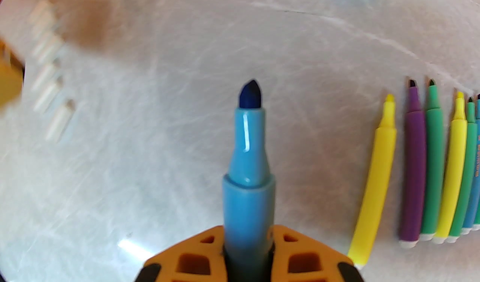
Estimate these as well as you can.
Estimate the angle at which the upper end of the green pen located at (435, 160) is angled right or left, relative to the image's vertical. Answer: 2 degrees right
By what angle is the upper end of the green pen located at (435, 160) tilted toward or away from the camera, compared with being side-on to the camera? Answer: 5 degrees away
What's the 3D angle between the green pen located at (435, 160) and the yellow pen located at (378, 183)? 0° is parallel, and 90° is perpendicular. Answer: 8 degrees
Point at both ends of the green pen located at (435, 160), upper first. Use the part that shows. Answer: (430, 79) and (426, 240)
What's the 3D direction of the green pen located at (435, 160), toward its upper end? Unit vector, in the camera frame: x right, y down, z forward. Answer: [0.12, -0.98, 0.13]
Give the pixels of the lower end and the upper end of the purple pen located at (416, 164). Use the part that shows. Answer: (406, 248) and (411, 79)
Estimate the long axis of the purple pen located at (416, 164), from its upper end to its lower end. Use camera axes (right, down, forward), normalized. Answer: [-0.09, 0.99, -0.13]
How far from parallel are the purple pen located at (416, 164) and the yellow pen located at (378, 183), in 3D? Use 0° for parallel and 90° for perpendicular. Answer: 9 degrees
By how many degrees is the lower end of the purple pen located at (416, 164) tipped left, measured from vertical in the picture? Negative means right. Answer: 1
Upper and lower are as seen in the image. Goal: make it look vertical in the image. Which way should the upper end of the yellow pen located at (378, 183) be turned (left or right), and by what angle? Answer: turn it 12 degrees left
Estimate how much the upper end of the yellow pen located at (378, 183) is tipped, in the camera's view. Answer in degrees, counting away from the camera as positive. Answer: 3
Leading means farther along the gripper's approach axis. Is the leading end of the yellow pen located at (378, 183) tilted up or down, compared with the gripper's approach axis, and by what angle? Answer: 48 degrees up
